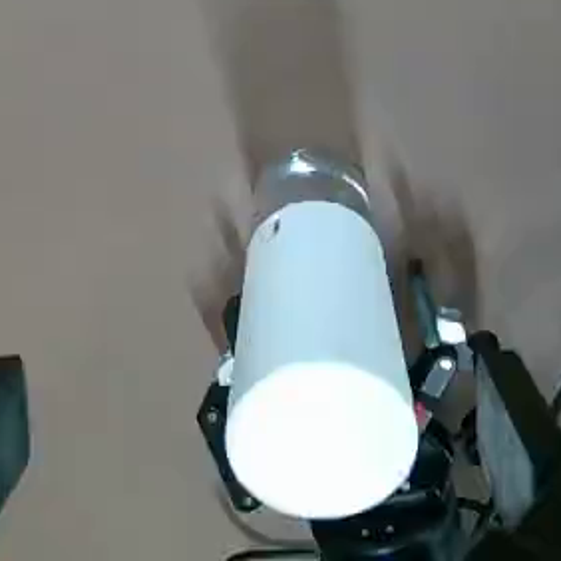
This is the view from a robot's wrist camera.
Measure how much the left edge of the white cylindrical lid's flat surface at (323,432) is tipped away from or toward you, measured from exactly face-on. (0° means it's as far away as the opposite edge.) 3° toward
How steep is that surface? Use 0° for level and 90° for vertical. 6°
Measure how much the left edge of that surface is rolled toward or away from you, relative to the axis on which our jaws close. 1° toward
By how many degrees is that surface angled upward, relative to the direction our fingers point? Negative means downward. -4
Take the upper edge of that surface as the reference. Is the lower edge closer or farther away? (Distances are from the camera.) Farther away
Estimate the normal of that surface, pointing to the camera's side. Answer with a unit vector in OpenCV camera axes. x=0.00, y=0.42, z=-0.91
